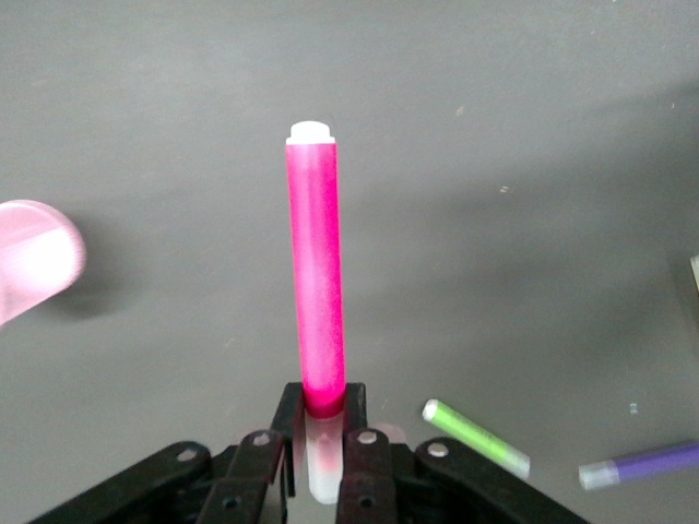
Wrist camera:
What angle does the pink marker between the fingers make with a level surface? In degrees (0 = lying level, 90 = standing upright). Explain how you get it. Ends: lower (326, 417); upper (309, 121)
Axis, upper to lower (right, down, forward): [0.03, 0.97, 0.26]
Up: [0.04, 0.29, -0.96]
Result: 2°
